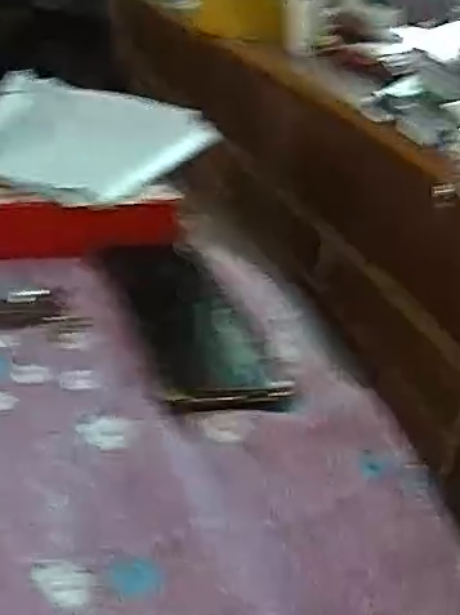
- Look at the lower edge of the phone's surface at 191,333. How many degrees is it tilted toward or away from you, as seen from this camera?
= toward by 57°
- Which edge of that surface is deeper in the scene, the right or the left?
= right
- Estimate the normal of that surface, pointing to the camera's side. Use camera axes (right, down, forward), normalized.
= [0.14, -0.85, -0.51]
